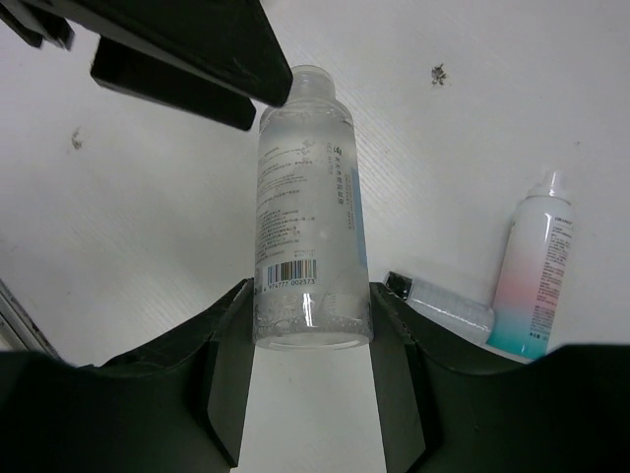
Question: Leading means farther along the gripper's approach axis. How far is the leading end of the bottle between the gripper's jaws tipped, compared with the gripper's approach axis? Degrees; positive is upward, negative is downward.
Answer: 19

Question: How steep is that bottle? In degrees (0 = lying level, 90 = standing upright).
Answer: 15 degrees

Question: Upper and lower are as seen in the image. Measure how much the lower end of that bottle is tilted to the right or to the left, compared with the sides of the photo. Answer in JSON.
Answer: {"direction": "right", "degrees": 1}

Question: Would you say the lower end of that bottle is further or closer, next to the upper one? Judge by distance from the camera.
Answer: Closer

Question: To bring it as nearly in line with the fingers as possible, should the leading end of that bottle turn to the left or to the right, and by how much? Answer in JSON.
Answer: {"turn": "right", "degrees": 1}

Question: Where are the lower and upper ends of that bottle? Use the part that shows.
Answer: <312, 350> and <309, 66>

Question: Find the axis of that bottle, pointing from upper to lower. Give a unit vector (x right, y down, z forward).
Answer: (0.01, 0.93, -0.37)

